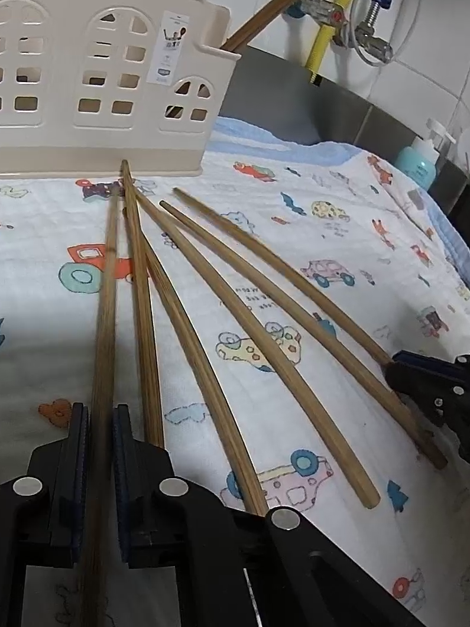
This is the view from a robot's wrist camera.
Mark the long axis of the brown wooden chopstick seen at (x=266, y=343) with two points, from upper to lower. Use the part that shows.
(x=135, y=192) and (x=373, y=507)

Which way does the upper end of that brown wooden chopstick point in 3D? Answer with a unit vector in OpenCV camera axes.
x=-0.59, y=-0.73, z=0.34

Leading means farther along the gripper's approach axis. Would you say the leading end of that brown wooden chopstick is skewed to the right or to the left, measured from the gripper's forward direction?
to the left

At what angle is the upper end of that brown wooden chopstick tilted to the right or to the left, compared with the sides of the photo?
37° to the left

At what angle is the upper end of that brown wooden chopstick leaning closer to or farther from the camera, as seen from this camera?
18° farther from the camera

